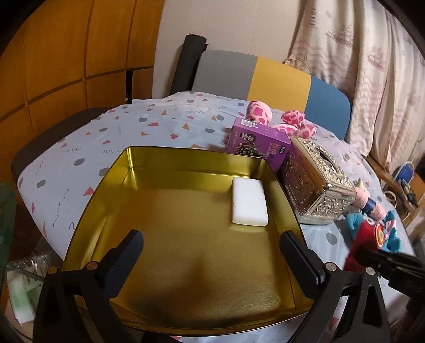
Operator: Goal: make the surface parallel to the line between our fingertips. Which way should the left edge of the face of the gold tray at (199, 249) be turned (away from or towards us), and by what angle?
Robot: Turn it 8° away from us
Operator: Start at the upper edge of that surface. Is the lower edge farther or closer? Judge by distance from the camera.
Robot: Closer
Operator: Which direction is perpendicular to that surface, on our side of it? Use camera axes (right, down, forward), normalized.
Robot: (0.16, -0.78, -0.61)
